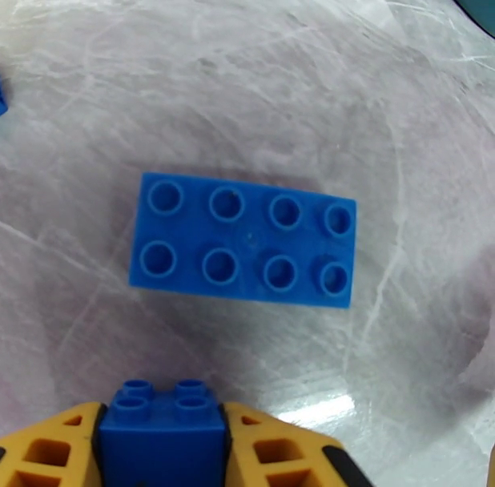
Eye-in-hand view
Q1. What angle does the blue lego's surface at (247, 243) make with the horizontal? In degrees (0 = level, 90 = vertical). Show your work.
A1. Normal (right, down, forward): [0.17, -0.10, -0.98]
Up: [0.16, -0.08, -0.98]
Result: 1 deg.

